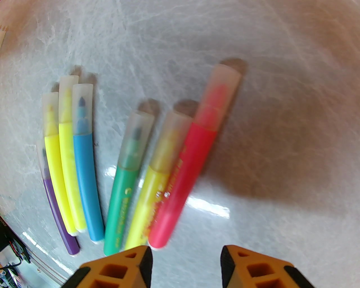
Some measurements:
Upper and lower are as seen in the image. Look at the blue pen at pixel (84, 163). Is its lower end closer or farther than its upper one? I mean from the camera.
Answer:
farther
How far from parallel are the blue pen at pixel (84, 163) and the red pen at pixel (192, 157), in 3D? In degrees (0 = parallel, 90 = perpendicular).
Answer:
19 degrees
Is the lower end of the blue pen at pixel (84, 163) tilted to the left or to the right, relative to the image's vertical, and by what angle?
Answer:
6 degrees right
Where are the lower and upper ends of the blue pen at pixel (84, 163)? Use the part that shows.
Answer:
(99, 242) and (83, 83)
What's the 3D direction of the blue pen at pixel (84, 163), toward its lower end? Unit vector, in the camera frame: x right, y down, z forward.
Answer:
x=-0.04, y=0.98, z=0.19
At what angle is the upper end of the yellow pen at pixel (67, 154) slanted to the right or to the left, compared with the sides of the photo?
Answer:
6 degrees left
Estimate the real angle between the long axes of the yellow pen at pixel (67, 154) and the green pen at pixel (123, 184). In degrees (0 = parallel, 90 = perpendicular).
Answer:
16 degrees
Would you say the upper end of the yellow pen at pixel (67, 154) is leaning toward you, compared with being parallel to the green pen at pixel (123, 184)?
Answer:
no
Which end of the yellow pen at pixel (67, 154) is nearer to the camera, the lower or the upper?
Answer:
upper
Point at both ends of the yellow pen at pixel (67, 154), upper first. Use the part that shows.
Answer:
(66, 75) and (82, 232)
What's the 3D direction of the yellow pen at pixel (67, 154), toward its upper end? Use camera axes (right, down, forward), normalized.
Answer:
x=0.06, y=-0.97, z=-0.23
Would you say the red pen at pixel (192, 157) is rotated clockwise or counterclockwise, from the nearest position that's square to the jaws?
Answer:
CW
